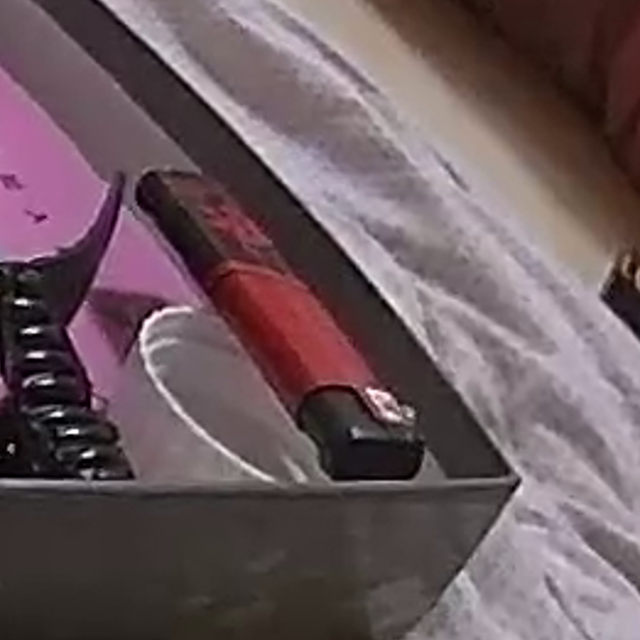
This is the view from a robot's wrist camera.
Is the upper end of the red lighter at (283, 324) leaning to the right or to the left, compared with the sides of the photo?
left

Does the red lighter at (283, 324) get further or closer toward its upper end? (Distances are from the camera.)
further

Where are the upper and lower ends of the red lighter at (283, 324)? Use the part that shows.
(152, 165) and (404, 492)

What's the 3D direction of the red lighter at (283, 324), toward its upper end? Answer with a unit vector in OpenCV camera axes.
[-0.52, -0.59, 0.62]

